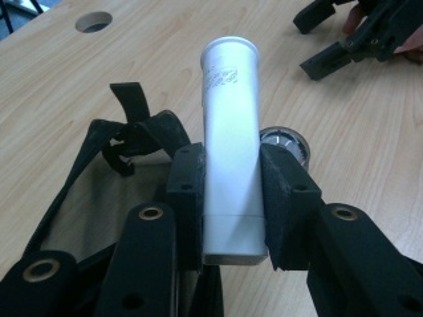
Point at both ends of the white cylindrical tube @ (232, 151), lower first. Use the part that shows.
(236, 264) and (228, 37)

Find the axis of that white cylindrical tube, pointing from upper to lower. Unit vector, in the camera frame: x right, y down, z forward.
(0.00, 0.90, -0.43)

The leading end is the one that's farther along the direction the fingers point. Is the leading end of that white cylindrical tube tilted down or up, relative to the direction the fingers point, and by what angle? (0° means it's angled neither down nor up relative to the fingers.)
up by 47 degrees

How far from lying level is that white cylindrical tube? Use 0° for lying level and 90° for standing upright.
8 degrees

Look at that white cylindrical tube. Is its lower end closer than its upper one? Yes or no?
yes

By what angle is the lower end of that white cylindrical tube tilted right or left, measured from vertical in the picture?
right by 2 degrees

